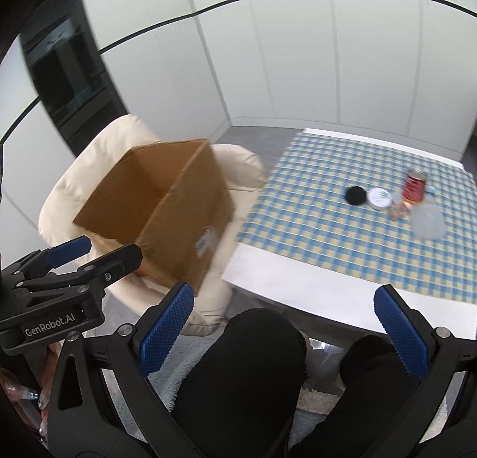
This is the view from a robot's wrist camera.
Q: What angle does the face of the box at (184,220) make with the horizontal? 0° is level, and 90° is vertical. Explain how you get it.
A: Normal (right, down, forward): [0.88, 0.16, -0.44]
Up: [-0.31, -0.54, -0.78]
Result: 89 degrees
